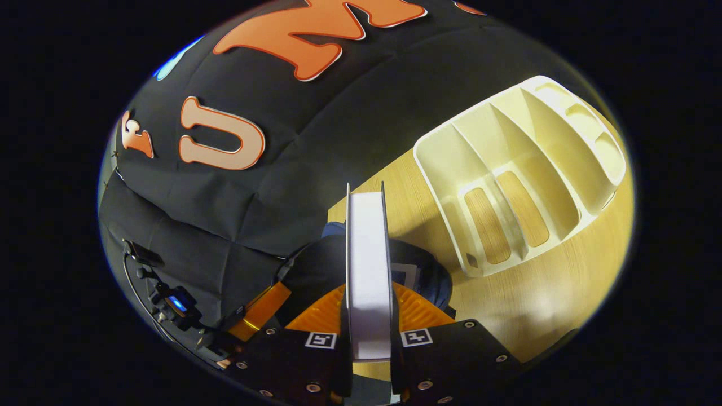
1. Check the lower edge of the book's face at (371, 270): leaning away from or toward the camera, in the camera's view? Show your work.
Normal (right, down, forward): [-0.06, -0.55, -0.83]
Result: Toward.
